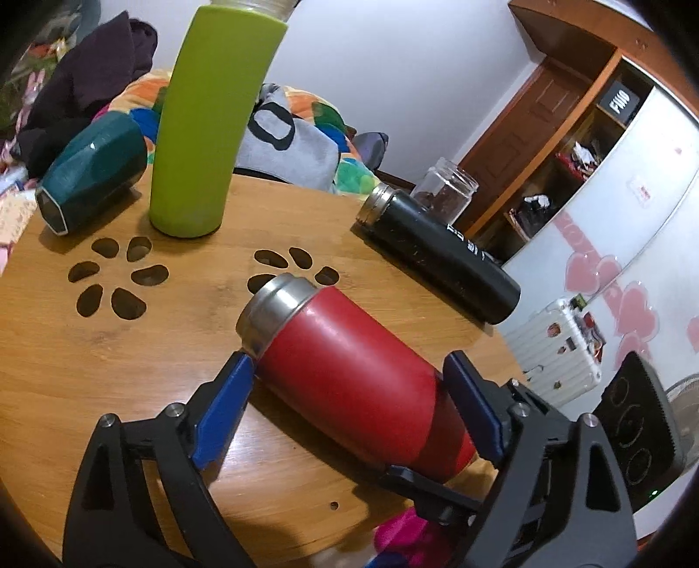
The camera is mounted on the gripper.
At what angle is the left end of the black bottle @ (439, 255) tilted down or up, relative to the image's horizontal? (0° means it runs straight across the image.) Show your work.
Ends: left (364, 202); right (510, 313)
Result: 37 degrees up
